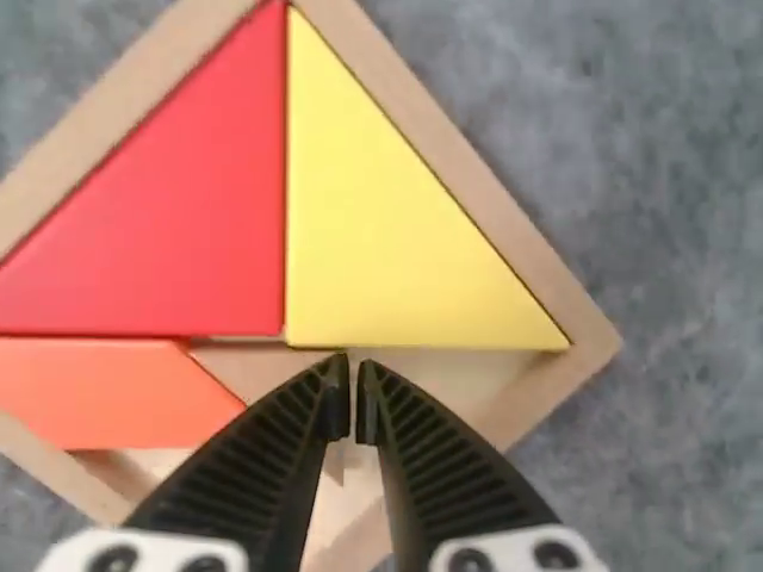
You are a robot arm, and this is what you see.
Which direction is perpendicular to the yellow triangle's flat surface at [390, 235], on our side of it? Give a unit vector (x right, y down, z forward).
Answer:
(0.14, 0.21, -0.97)
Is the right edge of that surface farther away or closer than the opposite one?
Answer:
farther away
